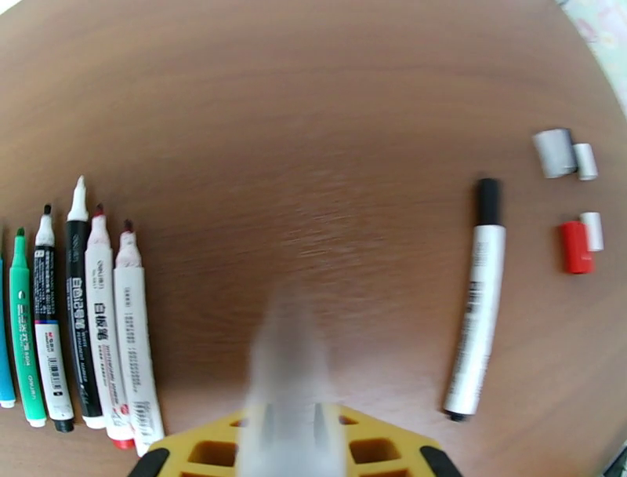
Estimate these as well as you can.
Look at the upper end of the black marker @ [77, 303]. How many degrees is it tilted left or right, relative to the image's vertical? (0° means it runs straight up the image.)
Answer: 3 degrees left
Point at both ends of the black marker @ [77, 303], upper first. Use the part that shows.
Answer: [81, 176] and [96, 429]
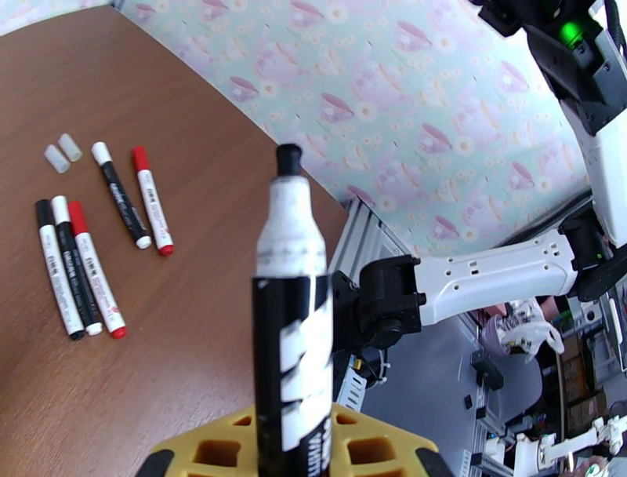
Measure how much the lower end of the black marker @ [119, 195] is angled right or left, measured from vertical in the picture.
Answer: 25 degrees right
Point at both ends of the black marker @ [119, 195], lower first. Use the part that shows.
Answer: [146, 247] and [96, 142]
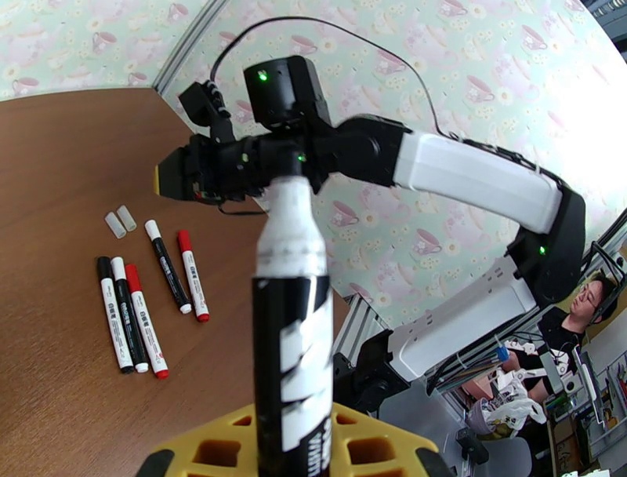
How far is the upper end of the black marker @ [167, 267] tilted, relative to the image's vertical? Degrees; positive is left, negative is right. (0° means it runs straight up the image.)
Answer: 22
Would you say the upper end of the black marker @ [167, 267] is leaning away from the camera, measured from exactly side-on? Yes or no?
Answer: yes
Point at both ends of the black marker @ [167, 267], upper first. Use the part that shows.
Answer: [149, 220] and [187, 313]
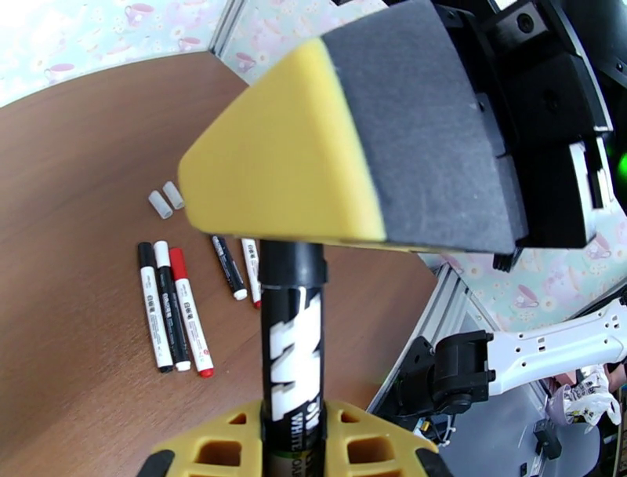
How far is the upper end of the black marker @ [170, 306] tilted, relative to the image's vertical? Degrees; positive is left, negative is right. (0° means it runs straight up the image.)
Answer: 10
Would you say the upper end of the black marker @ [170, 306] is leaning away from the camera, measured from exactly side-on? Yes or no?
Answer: yes
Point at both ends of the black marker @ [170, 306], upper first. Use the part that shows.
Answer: [160, 241] and [183, 371]
